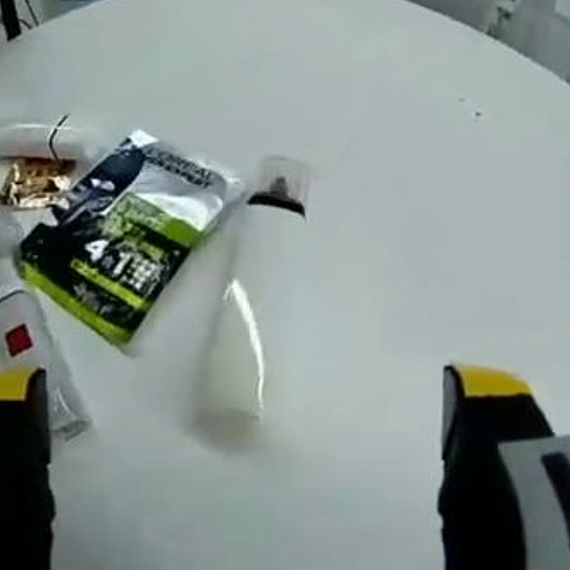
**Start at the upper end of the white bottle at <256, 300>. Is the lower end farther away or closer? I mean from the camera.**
Closer.

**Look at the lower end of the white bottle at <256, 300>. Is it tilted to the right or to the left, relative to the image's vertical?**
To the left.

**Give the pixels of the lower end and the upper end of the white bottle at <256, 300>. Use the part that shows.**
<221, 439> and <287, 159>

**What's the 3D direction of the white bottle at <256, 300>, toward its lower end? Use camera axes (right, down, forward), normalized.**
x=-0.15, y=0.86, z=-0.49

